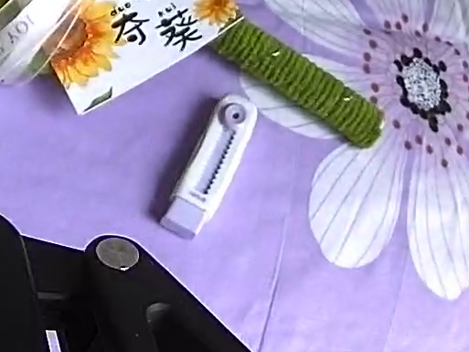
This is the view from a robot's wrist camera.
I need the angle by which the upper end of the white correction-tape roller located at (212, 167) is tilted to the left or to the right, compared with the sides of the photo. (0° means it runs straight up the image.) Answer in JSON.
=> {"direction": "right", "degrees": 26}
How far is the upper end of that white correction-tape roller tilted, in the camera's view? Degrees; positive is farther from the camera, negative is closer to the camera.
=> 26
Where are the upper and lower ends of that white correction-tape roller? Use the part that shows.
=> (244, 97) and (176, 234)
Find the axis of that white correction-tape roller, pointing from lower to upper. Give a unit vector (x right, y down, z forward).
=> (0.38, -0.82, 0.44)
